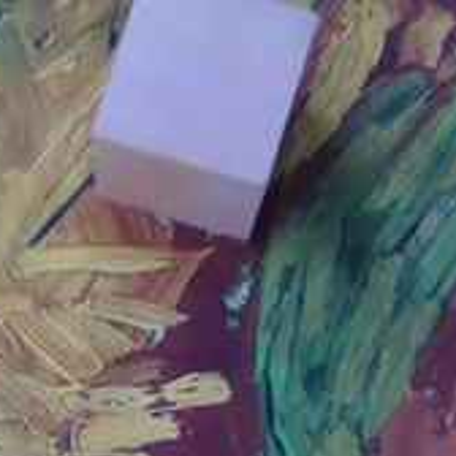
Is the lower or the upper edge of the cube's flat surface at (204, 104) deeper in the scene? Upper.
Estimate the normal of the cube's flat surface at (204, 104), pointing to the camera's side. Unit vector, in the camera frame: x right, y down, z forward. [0.08, -0.27, -0.96]
